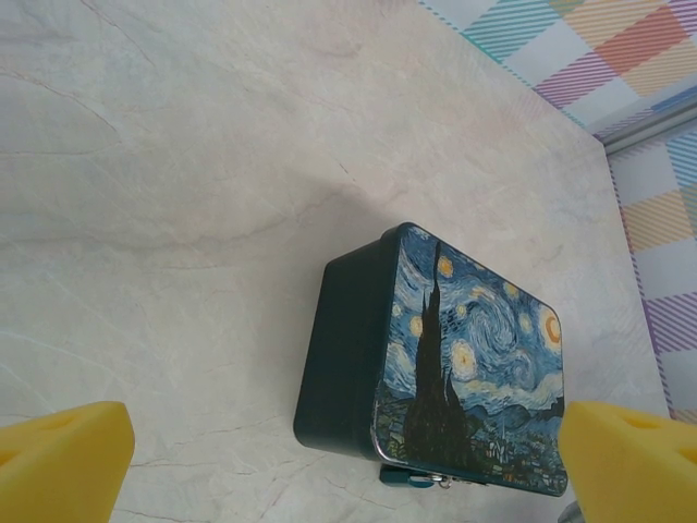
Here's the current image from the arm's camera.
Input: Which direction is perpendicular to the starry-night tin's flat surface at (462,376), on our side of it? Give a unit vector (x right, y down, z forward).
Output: [0.61, -0.26, -0.75]
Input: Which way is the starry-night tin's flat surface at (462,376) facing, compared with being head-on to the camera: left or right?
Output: right
